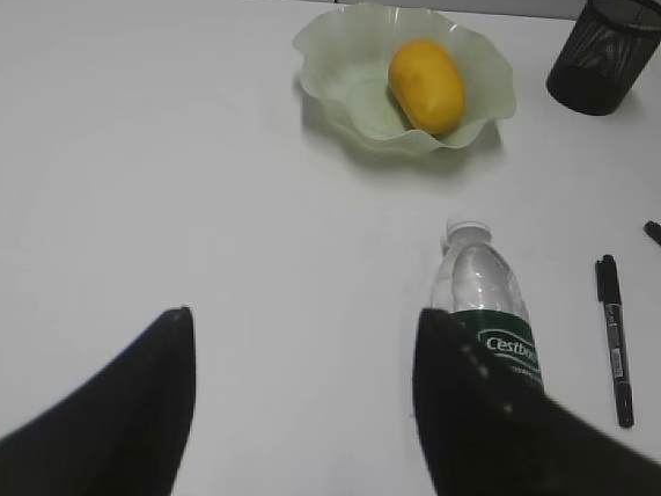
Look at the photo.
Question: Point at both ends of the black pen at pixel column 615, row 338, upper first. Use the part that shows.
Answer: column 604, row 255 and column 626, row 427

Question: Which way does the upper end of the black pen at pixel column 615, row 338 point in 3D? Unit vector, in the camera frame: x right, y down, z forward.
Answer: [0.21, -0.76, 0.61]

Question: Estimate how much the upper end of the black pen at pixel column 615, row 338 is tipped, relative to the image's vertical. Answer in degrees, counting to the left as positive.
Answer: 7

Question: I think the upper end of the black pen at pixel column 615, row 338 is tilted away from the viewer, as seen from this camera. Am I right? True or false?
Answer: true

